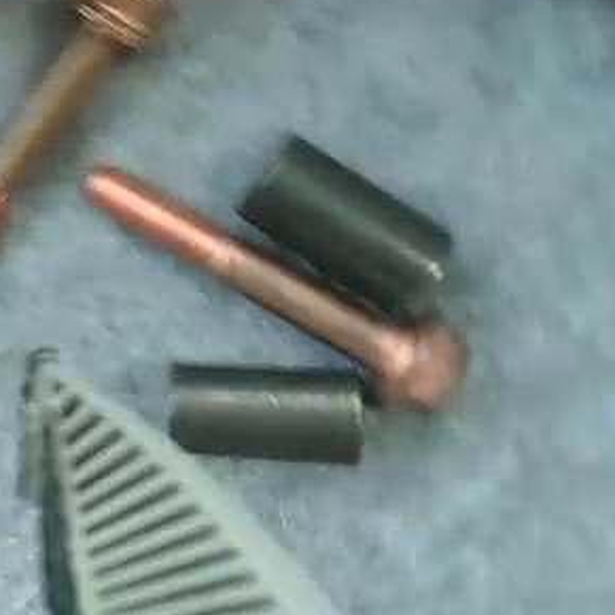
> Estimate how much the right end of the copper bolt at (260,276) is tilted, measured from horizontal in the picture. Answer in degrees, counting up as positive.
-31
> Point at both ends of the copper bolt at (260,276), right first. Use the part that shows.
(451,391) and (90,174)
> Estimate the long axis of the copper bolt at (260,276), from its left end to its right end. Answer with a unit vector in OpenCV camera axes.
(0.84, 0.54, 0.03)
